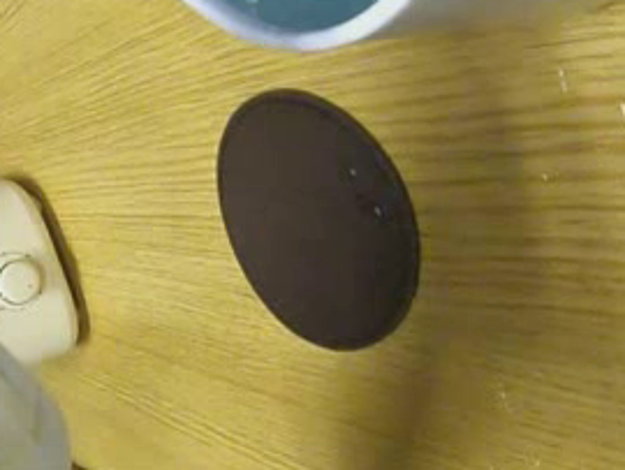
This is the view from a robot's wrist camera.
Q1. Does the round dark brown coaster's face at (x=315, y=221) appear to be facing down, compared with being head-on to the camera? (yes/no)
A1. Yes

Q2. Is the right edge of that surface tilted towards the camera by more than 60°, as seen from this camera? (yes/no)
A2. No

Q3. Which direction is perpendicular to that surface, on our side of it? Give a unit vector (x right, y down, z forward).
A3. x=-0.69, y=0.28, z=-0.67

